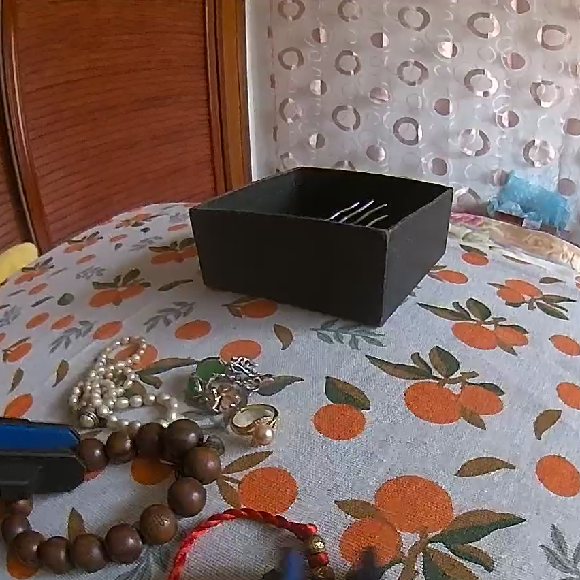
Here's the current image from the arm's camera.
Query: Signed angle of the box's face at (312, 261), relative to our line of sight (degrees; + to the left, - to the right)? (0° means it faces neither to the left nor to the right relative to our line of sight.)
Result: 33
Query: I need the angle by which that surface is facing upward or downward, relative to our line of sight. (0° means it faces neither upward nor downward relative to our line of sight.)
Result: 25° down.
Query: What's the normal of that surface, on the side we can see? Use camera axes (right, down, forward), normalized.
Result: x=-0.53, y=0.43, z=-0.73
